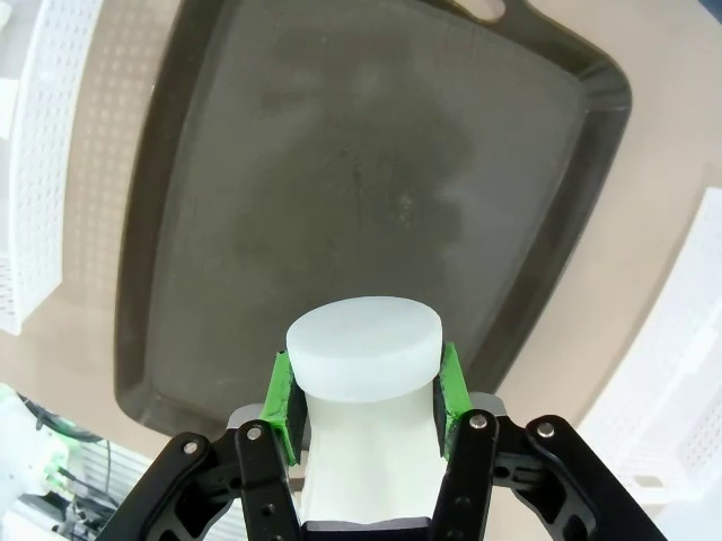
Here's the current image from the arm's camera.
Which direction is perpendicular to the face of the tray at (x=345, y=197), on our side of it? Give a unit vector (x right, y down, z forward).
[0.00, 0.36, -0.93]

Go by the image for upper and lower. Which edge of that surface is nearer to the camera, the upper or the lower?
Upper.

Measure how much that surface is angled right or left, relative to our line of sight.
Left by 2°.

